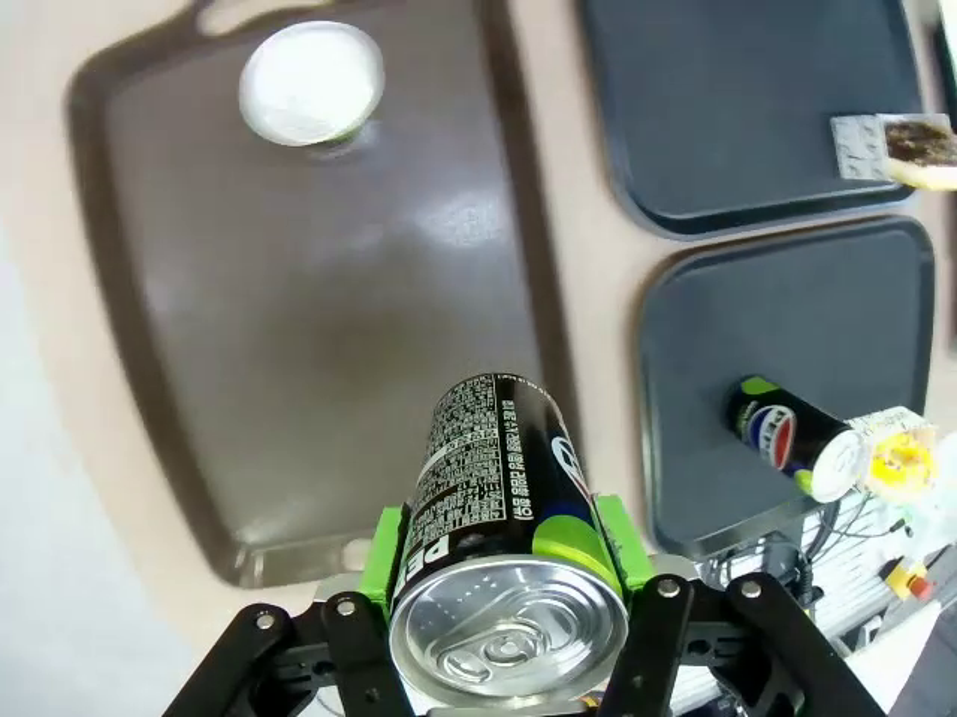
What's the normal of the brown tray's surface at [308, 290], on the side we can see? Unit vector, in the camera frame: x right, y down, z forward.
x=0.13, y=0.29, z=-0.95
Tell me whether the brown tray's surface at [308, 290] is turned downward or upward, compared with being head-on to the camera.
down
